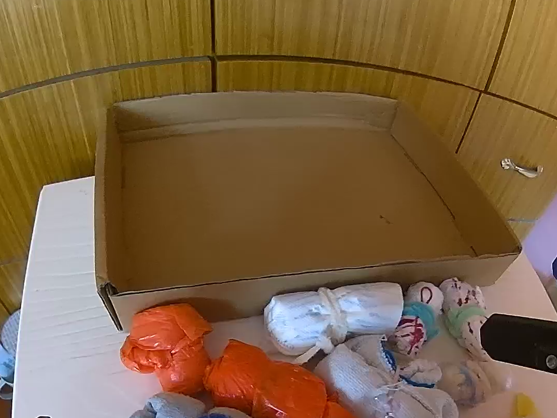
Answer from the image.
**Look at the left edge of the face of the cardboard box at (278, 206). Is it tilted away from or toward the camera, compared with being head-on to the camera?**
toward

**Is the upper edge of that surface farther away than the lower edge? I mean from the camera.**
yes

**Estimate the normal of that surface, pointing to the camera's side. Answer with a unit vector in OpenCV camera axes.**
x=0.14, y=-0.72, z=-0.68

